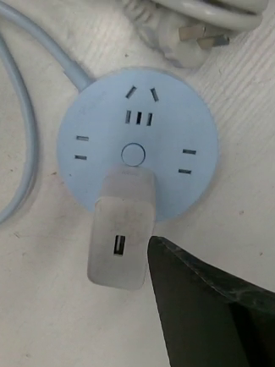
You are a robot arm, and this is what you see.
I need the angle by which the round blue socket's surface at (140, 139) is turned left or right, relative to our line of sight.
1° left

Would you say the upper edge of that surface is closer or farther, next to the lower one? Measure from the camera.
Closer

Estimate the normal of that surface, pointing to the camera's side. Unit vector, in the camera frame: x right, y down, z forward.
[-0.02, 0.34, -0.94]

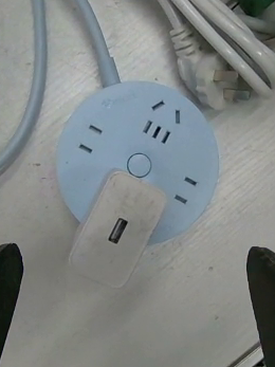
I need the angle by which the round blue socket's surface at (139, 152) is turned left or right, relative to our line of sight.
6° right

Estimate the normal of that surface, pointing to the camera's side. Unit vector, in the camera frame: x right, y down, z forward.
[0.10, 0.06, -0.99]

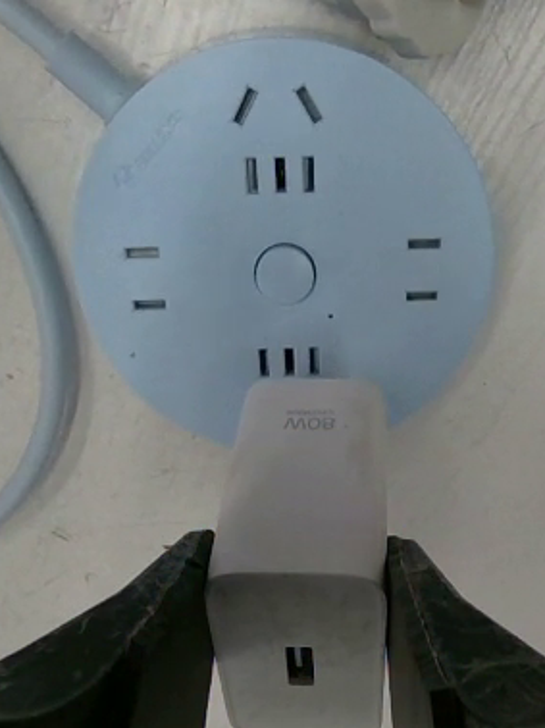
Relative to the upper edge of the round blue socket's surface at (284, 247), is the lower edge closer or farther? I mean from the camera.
Farther

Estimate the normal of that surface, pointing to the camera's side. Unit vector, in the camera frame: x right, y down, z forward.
[-0.02, 0.40, -0.92]

